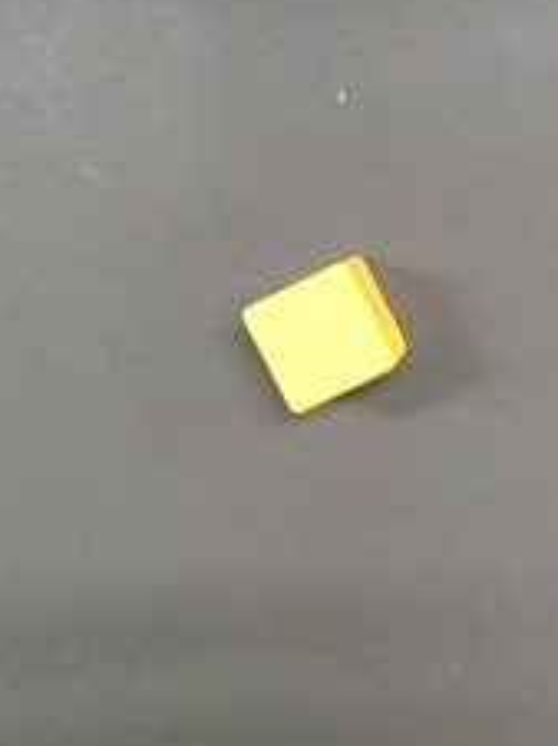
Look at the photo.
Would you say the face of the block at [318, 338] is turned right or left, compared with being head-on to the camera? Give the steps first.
Normal (right, down, forward): x=-0.21, y=0.06, z=-0.98
Result: Left

